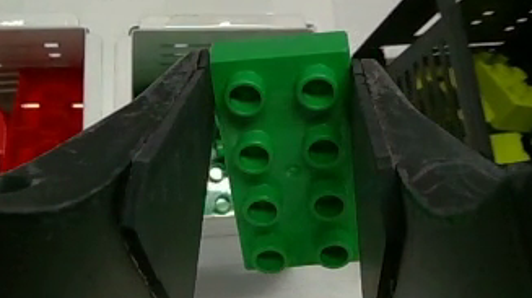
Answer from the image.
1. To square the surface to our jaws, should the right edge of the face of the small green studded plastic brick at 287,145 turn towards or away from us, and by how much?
Turn it 1 degree towards us.
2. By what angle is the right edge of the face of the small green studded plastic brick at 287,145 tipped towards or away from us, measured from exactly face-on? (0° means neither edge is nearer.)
2 degrees towards us.
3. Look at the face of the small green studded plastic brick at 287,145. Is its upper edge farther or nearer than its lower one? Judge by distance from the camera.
Nearer.
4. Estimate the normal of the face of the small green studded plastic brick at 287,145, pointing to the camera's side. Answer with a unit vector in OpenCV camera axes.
x=-0.05, y=0.58, z=-0.81
